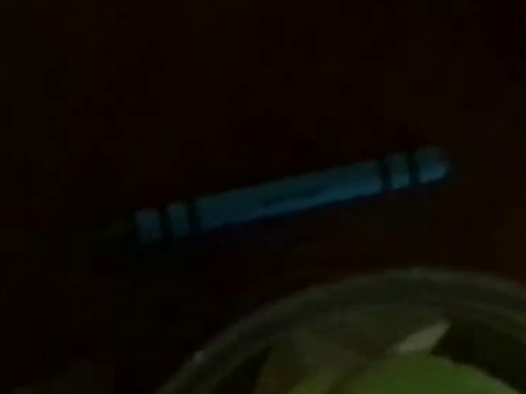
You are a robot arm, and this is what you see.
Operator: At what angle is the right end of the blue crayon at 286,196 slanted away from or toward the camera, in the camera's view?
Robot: Away from the camera by 3°
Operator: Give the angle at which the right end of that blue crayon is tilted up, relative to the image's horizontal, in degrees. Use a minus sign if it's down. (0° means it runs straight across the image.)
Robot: 13
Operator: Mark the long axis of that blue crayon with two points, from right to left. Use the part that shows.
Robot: 446,160 and 131,231
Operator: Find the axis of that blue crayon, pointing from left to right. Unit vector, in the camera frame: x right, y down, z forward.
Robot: (0.98, -0.21, 0.03)
